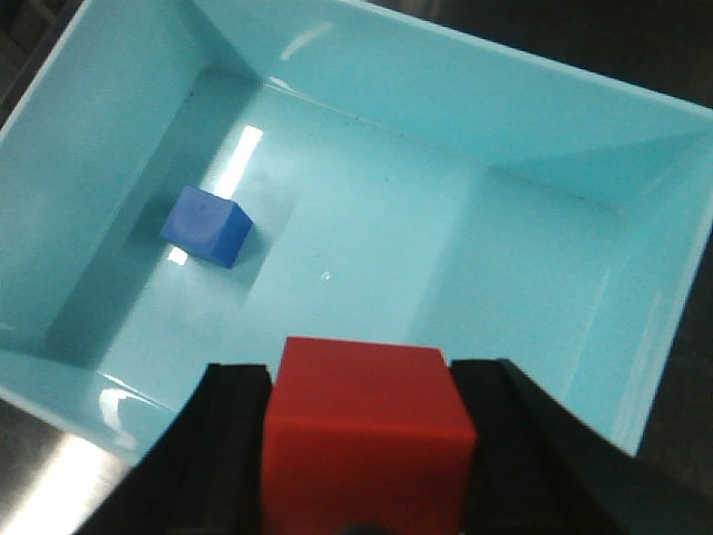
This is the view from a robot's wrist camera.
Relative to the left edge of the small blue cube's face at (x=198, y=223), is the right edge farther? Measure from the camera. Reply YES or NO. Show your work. Normal (right, down, forward): [-0.11, -0.18, -0.98]
Result: NO
